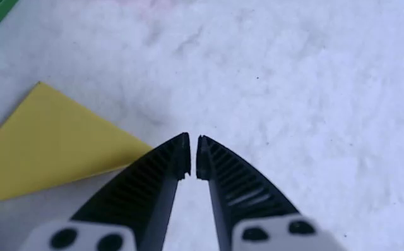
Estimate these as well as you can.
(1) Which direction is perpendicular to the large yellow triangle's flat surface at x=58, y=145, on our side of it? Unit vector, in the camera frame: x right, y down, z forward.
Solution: [0.28, -0.12, -0.95]
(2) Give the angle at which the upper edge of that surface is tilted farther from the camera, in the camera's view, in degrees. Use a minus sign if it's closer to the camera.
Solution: 4
